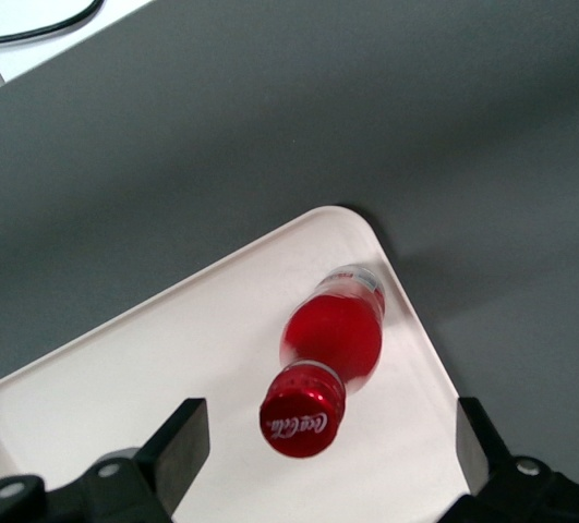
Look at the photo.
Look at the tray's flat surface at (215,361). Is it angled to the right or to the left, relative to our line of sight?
Left
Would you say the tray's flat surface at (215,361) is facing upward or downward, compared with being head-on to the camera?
Down
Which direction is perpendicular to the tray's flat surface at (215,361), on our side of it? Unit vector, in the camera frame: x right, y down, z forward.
[-0.19, 0.12, -0.97]
